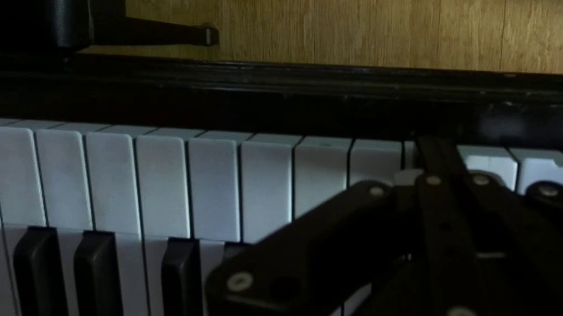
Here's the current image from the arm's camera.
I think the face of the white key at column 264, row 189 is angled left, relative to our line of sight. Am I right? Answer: Yes
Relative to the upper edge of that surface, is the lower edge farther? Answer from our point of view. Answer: Yes
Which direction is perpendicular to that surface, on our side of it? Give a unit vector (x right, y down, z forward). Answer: x=-0.26, y=0.29, z=-0.92
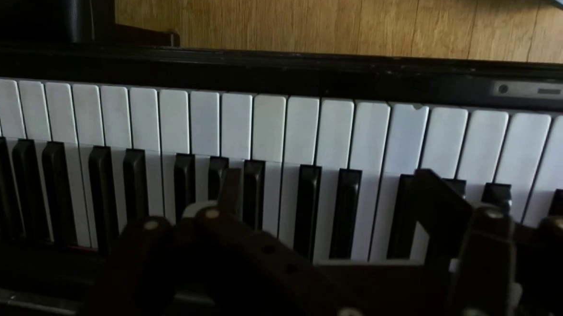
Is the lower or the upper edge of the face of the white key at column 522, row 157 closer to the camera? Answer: The upper edge
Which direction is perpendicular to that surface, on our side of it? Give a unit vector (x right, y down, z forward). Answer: x=-0.11, y=0.31, z=-0.94
